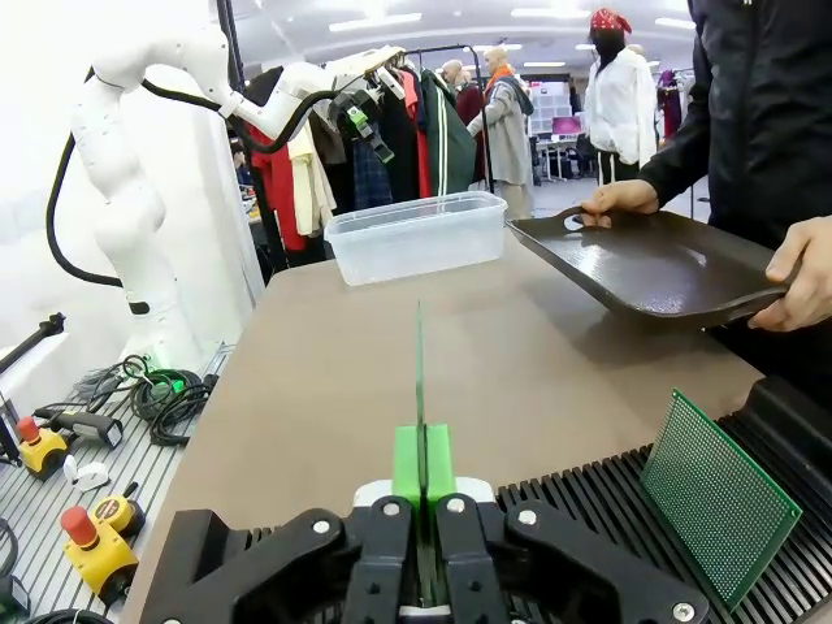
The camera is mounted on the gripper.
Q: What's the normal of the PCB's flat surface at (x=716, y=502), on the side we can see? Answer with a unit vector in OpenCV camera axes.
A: [-0.99, -0.02, -0.15]
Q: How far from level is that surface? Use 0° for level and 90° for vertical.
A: 77°
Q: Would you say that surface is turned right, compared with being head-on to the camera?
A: no
